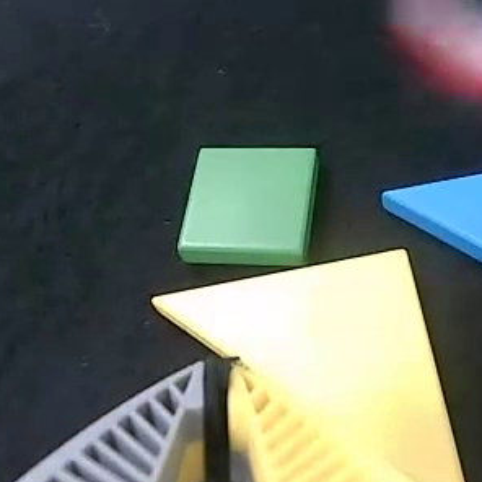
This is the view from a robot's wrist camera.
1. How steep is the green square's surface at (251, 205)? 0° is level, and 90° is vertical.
2°.
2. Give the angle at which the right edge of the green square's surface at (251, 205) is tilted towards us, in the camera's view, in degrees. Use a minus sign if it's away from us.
14
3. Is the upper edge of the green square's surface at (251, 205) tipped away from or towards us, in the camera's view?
Away.
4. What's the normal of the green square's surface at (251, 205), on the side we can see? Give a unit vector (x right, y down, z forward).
x=-0.21, y=-0.51, z=-0.84
